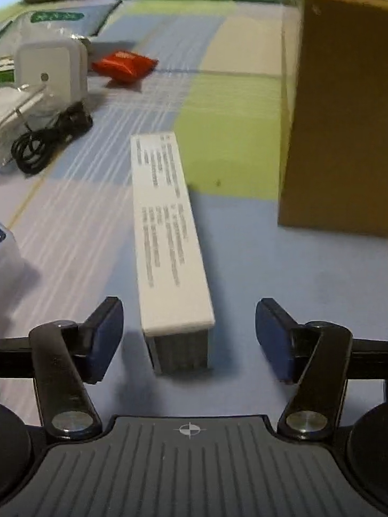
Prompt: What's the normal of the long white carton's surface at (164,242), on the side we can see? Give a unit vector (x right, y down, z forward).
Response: [-0.03, -0.64, -0.76]

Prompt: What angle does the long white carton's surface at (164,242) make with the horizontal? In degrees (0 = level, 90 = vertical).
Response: 2 degrees

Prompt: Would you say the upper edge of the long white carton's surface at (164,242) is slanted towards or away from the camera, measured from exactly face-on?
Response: away

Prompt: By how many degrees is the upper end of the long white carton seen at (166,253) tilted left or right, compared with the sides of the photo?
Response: left by 8 degrees

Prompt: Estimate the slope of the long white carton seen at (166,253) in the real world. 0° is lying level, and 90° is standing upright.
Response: 0 degrees

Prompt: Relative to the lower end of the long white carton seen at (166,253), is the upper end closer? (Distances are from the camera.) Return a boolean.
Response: false

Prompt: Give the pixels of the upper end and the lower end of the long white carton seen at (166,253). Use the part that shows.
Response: (150,132) and (184,374)

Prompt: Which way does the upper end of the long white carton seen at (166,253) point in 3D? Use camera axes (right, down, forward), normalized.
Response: [-0.15, -0.77, 0.62]

